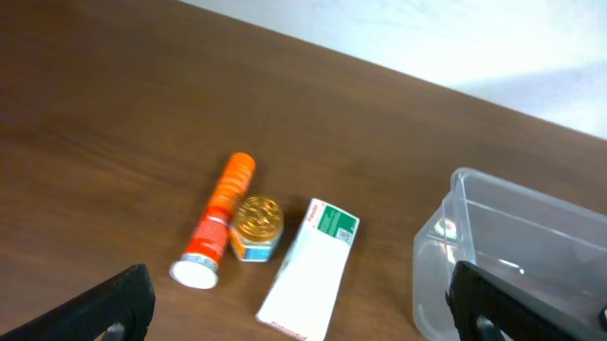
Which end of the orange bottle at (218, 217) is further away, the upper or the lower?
the upper end
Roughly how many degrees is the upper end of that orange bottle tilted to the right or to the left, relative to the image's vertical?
23° to the right
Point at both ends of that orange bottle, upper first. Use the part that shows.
(245, 154) and (188, 286)
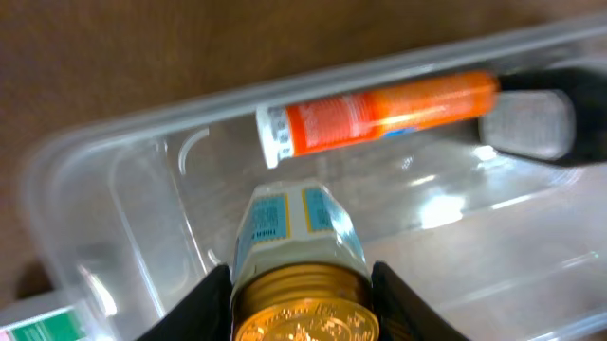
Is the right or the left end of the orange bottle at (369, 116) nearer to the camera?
the left end
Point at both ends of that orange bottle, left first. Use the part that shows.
(260, 138) and (498, 90)
